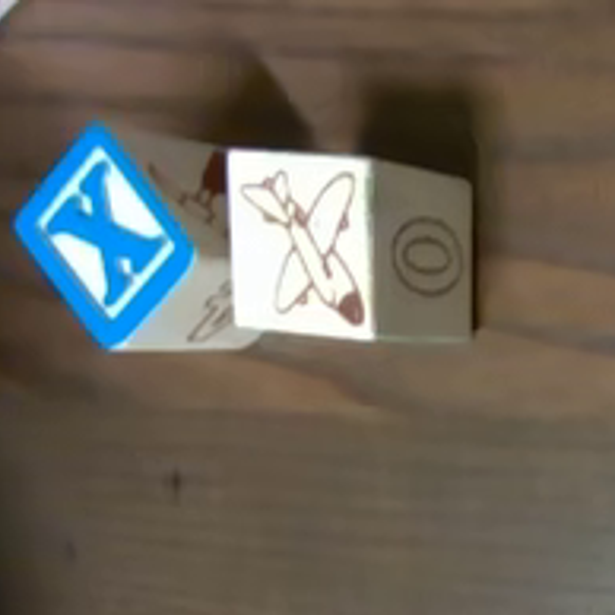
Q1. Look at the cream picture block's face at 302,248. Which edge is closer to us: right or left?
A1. Right

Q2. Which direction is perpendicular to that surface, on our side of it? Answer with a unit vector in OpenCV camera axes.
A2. x=-0.67, y=0.02, z=-0.74

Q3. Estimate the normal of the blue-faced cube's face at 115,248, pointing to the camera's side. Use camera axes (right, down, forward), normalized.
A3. x=-0.67, y=0.00, z=-0.74

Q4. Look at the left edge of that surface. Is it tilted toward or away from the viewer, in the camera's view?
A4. Away

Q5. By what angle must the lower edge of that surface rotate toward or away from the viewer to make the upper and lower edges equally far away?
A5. Turn it 2° away from the viewer

